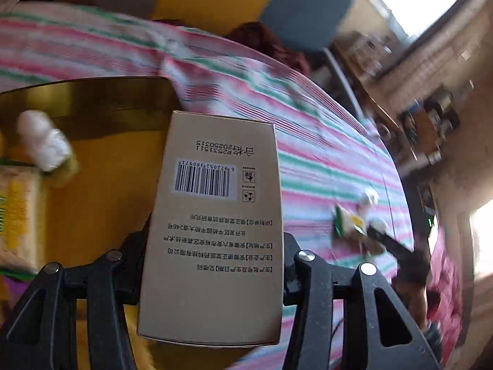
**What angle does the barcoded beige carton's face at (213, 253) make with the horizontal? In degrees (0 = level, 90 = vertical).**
22 degrees

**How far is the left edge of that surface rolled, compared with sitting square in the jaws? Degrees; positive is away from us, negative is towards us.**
-3

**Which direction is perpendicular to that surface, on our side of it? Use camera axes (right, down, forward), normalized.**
[0.21, -0.41, -0.89]

